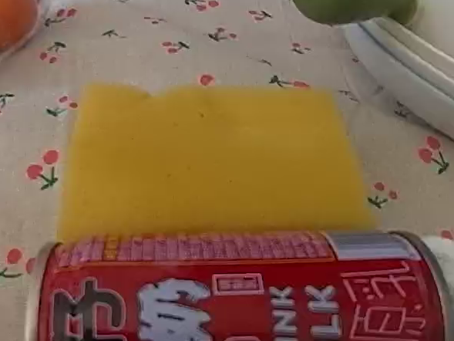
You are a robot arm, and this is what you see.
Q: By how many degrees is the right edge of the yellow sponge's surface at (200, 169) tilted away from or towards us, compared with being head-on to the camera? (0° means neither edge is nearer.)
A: away by 5 degrees
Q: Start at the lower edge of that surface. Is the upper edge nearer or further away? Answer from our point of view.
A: further away
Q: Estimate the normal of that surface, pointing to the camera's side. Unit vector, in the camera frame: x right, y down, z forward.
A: x=0.11, y=-0.64, z=-0.76
